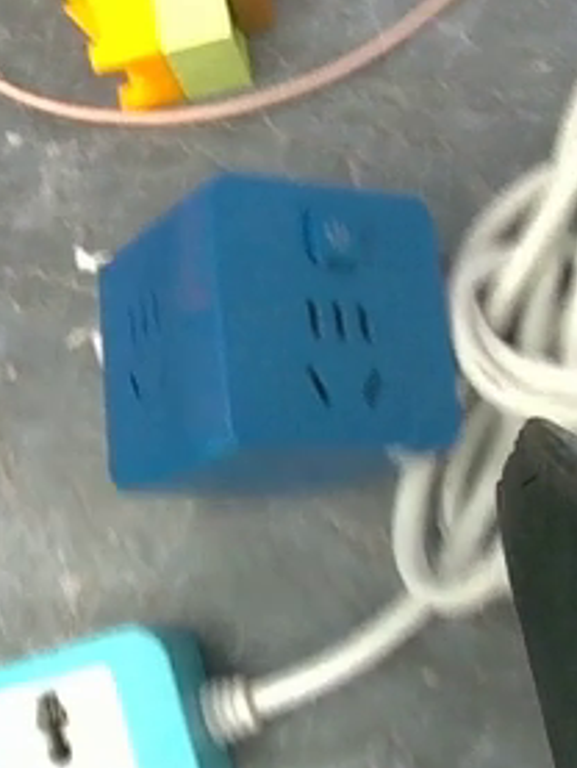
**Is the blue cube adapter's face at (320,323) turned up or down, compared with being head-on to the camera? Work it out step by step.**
Normal (right, down, forward): x=0.49, y=-0.26, z=-0.83
Result: Up

